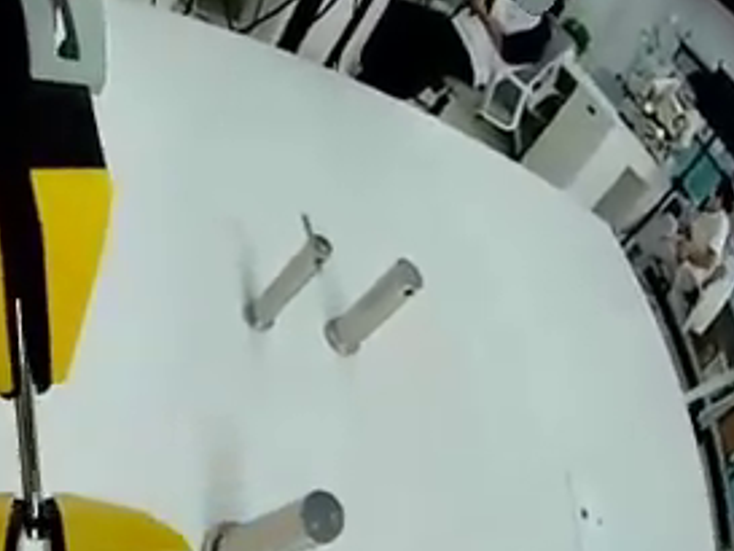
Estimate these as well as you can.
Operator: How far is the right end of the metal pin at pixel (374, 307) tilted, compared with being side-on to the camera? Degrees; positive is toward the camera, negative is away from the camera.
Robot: 33
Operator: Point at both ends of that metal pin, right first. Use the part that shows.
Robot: (416, 267) and (331, 346)
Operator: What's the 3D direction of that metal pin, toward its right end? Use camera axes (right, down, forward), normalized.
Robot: [0.62, -0.59, -0.51]
